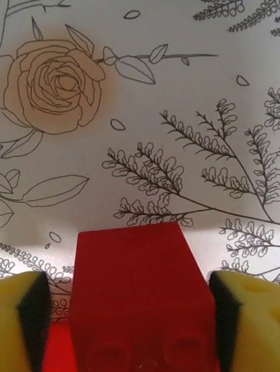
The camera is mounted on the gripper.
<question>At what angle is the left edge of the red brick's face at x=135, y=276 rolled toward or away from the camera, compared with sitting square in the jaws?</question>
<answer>away by 3°</answer>
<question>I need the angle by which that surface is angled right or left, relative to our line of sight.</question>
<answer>left by 5°</answer>
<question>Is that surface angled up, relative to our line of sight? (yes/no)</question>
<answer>yes</answer>
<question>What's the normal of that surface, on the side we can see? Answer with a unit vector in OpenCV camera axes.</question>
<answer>[-0.06, -0.92, -0.38]</answer>
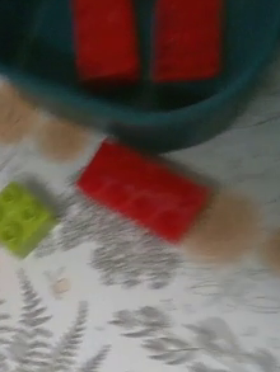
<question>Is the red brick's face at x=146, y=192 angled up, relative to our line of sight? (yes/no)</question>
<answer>yes</answer>
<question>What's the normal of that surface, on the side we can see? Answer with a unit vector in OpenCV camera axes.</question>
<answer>[-0.12, -0.27, -0.96]</answer>
